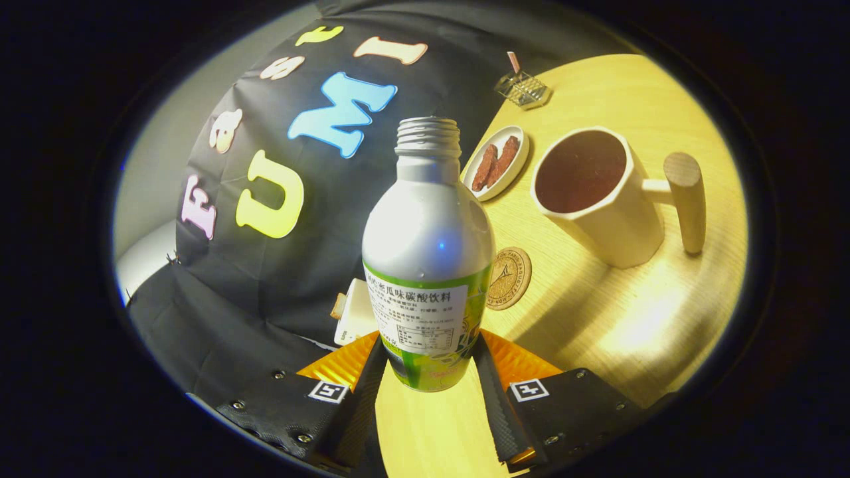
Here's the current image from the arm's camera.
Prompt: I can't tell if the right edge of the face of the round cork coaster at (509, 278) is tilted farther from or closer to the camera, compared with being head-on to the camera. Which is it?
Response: Closer

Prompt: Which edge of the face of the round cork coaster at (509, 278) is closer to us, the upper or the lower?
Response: The lower edge

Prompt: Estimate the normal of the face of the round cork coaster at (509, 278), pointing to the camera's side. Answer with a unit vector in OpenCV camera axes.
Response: x=-0.85, y=-0.39, z=-0.34

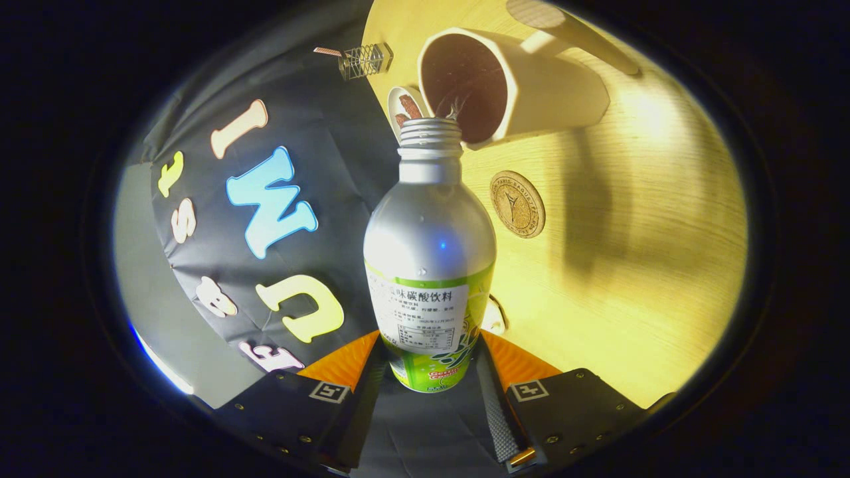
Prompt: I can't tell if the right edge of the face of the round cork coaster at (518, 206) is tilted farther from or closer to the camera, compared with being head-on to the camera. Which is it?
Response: Closer

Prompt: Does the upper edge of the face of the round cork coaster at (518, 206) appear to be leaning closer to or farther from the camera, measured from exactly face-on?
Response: Closer

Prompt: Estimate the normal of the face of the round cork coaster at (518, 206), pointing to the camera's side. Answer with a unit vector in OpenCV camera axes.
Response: x=-0.87, y=0.44, z=-0.21

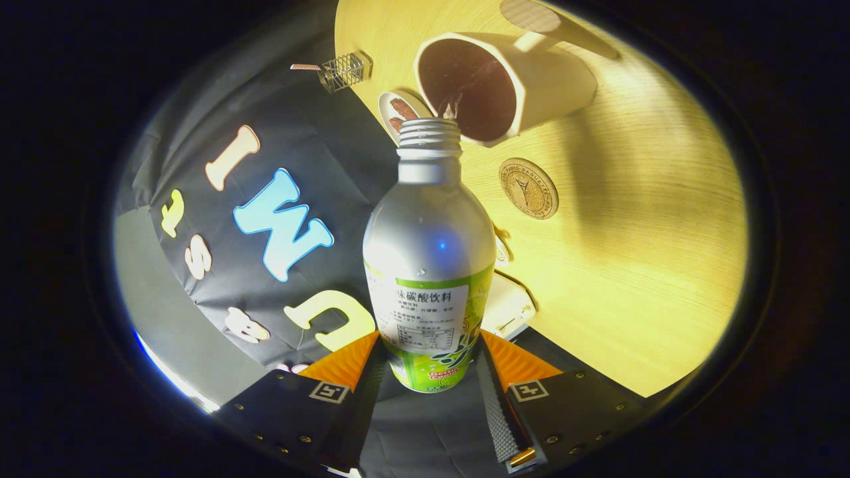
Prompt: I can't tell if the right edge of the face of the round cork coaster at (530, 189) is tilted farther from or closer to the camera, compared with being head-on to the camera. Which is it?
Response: Closer

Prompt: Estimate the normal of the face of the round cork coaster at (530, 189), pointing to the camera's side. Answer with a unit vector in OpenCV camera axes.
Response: x=-0.79, y=0.60, z=-0.15

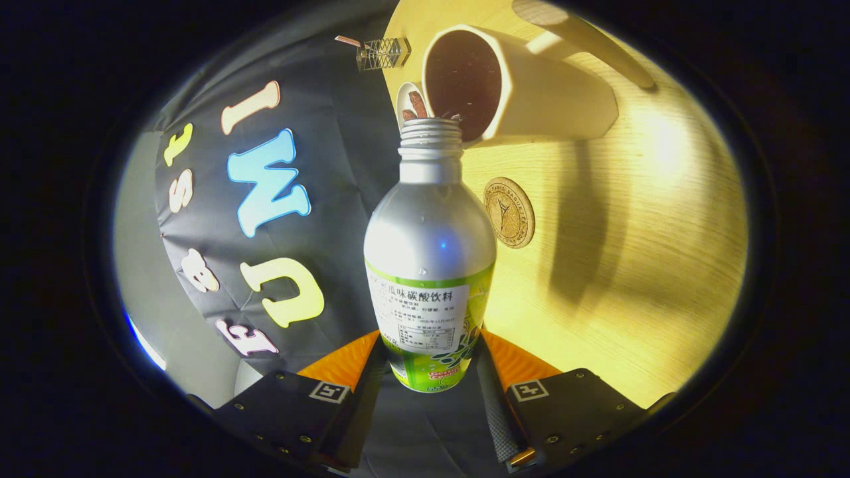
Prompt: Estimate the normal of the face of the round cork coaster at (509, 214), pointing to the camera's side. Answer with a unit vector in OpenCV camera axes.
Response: x=-0.92, y=0.31, z=-0.23

